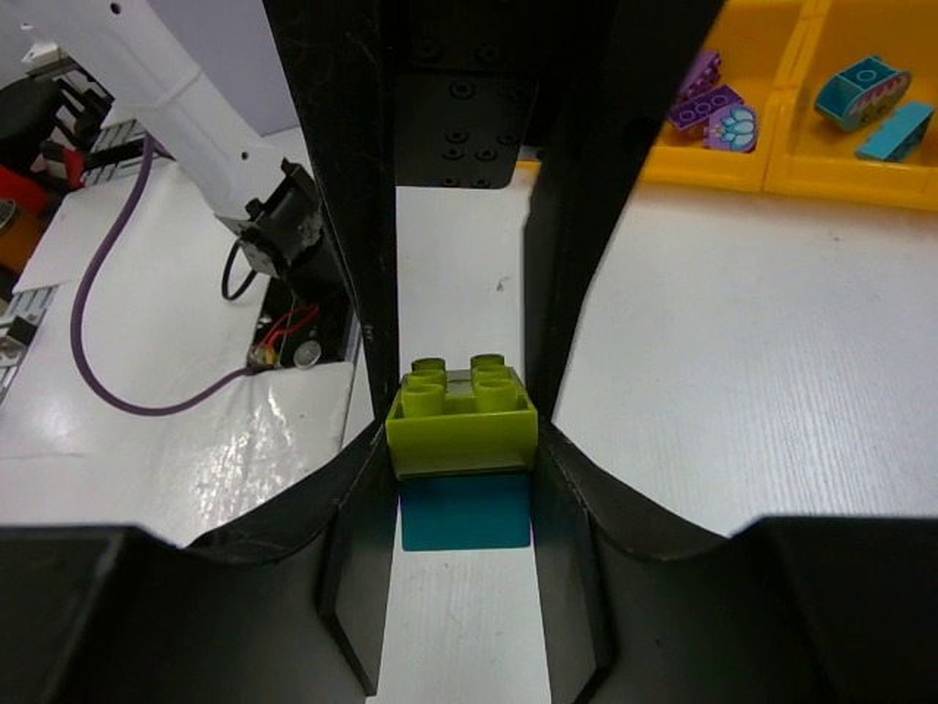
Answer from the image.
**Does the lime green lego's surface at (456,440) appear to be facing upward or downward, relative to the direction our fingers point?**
Up.

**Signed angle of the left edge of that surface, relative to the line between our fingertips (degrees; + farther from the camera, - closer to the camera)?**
-2

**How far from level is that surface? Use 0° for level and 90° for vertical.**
57 deg.

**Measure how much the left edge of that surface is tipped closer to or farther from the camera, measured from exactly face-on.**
0 deg.

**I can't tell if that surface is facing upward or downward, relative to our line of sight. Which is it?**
Down.

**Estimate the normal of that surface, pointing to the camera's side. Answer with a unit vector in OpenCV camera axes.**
[0.02, 0.39, -0.92]

